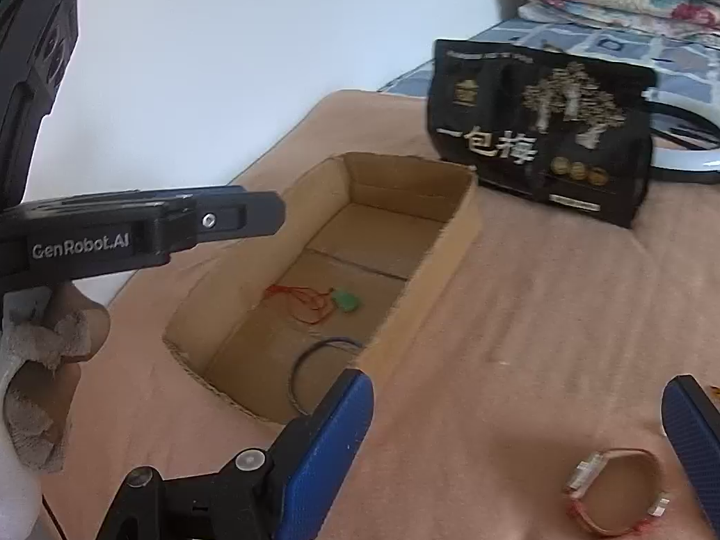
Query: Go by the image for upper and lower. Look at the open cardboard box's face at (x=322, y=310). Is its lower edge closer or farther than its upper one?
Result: Closer
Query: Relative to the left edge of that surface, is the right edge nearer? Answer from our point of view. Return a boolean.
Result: True
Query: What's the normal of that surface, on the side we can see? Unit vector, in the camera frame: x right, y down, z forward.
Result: (-0.29, -0.69, -0.66)
